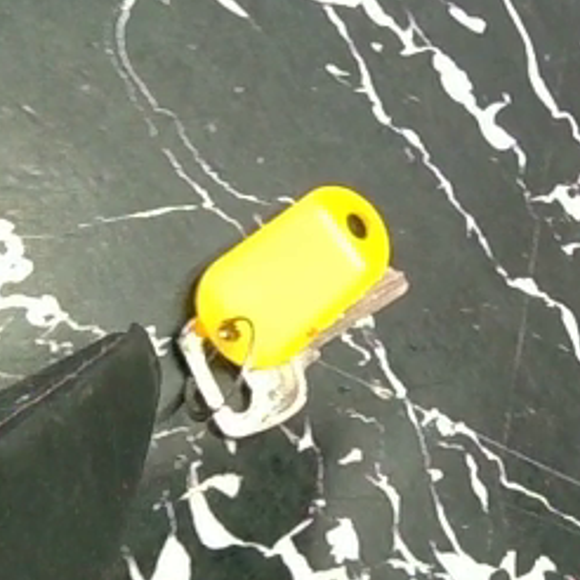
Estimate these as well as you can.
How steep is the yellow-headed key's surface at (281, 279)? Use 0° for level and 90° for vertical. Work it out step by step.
Normal (right, down, forward): [0.46, -0.22, -0.86]
Up: [0.52, -0.22, -0.82]
Result: 4 deg
